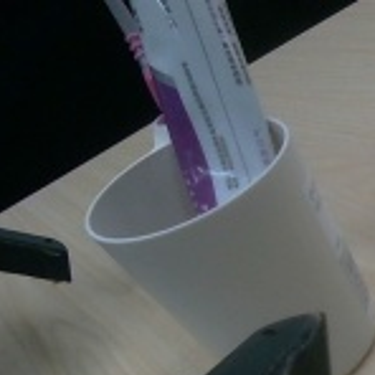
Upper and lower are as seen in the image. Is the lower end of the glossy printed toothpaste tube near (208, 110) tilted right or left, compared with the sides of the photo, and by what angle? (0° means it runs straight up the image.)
right by 15°

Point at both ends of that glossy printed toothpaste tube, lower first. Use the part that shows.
(234, 207) and (179, 0)

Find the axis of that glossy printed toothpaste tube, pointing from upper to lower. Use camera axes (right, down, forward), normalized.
x=0.21, y=0.97, z=0.10

